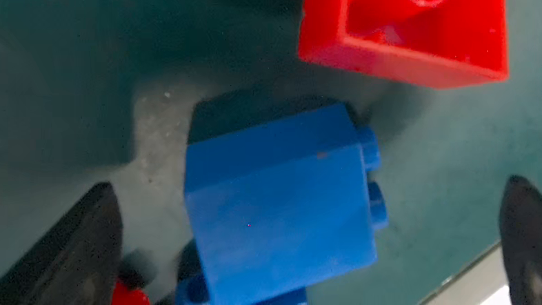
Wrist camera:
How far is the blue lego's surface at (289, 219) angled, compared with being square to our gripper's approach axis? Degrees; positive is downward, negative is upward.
-15

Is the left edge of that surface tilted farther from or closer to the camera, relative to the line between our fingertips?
closer to the camera

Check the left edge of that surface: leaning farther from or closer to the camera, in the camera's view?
closer to the camera

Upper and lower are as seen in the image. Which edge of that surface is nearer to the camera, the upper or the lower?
the upper edge

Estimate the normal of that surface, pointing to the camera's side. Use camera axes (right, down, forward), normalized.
x=0.15, y=0.58, z=-0.80

